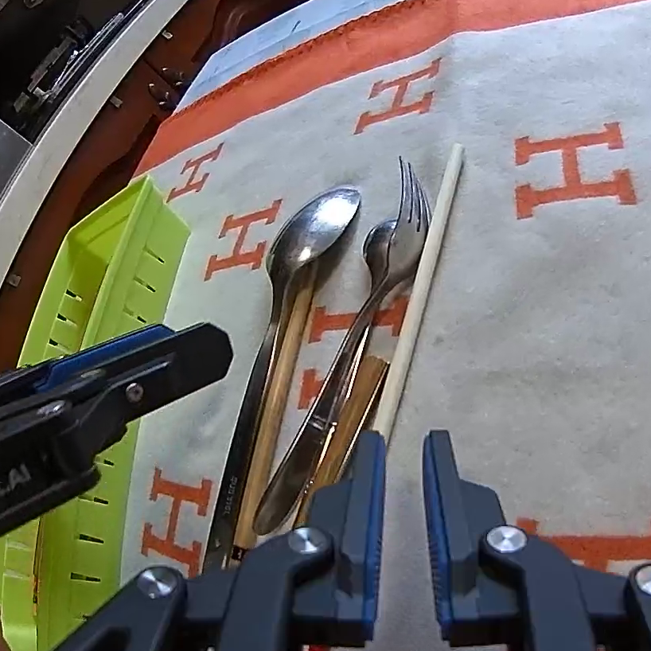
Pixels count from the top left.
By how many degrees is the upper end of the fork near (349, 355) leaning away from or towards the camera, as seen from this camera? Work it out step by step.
Ends: upper (437, 175); lower (265, 536)
Axis, lower to upper (right, down, forward): x=0.44, y=-0.87, z=0.20
Result: away by 12 deg

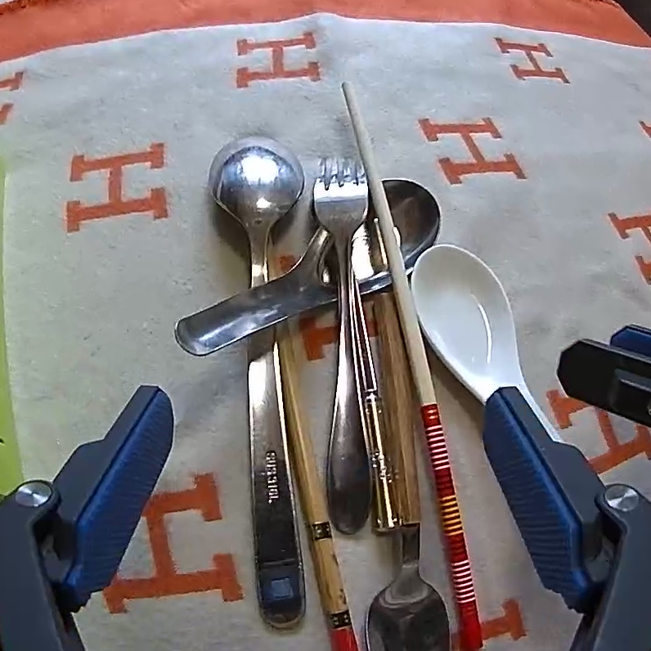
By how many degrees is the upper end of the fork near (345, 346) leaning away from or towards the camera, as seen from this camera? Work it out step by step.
Ends: upper (339, 157); lower (349, 533)
Axis, lower to upper (right, down, forward): x=-0.01, y=-0.95, z=0.30
Result: away by 18 deg

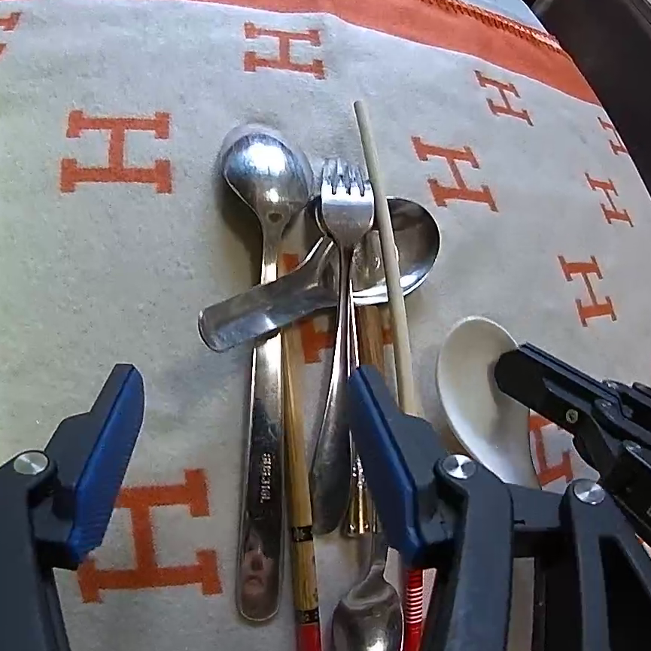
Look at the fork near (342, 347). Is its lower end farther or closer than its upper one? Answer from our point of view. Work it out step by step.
Ends: lower (323, 534); upper (348, 158)
Axis, upper to lower (right, down, forward): x=-0.06, y=0.96, z=-0.26
Result: closer

